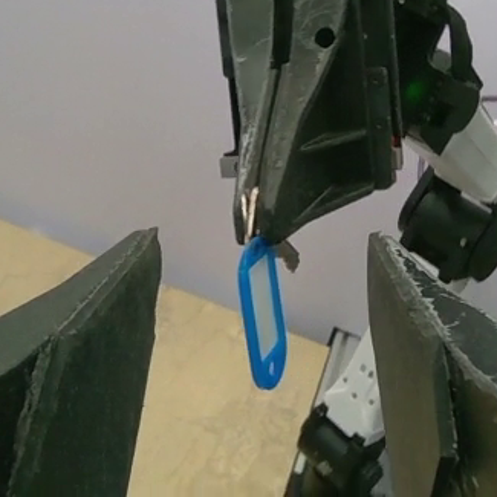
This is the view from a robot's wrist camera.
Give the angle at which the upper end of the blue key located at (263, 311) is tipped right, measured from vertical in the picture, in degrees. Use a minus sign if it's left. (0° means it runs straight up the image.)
-6

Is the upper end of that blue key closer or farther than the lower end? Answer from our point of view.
Closer

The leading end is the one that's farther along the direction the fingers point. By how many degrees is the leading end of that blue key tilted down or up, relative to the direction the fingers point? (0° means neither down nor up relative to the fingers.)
45° up

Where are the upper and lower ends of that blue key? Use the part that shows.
(255, 237) and (271, 389)

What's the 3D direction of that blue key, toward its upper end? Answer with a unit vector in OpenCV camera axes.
[-0.11, -0.97, -0.22]

